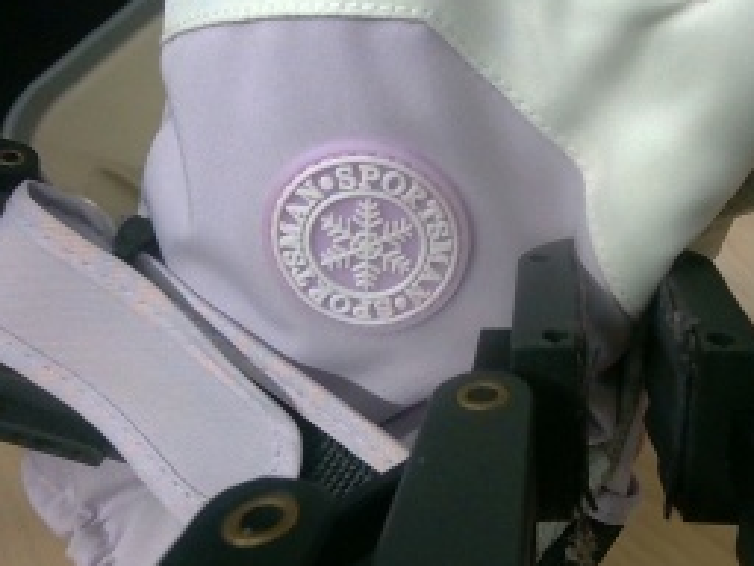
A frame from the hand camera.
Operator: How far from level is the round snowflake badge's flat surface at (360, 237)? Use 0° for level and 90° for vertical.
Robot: 54°
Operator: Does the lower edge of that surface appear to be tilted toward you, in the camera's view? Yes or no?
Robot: no
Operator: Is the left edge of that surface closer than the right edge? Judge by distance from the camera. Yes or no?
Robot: no
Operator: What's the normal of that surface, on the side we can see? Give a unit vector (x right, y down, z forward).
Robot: [-0.18, 0.38, -0.91]
